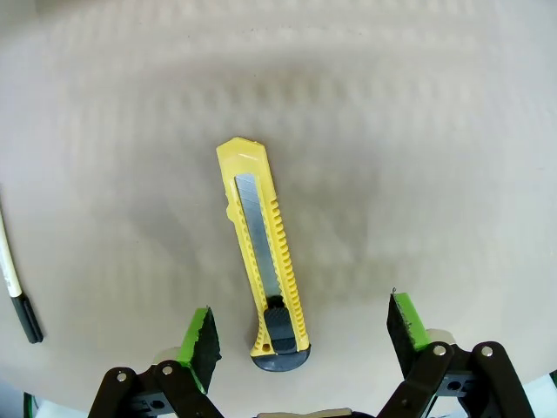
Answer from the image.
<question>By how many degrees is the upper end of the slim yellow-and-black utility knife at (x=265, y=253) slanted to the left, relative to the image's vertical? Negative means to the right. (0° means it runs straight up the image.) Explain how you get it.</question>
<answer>Ends: upper (x=242, y=136); lower (x=289, y=370)
Result: 11</answer>
